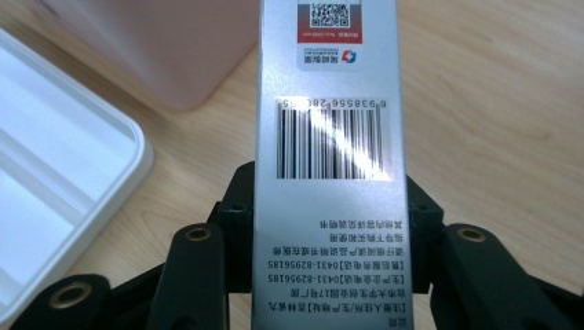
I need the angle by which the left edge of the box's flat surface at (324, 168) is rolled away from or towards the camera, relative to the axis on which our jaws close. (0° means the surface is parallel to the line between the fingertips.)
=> away by 2°
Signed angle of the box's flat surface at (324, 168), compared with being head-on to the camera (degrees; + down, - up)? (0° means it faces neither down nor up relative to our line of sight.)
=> -10
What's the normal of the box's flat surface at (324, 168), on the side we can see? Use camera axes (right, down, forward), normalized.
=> (-0.02, -0.18, -0.98)
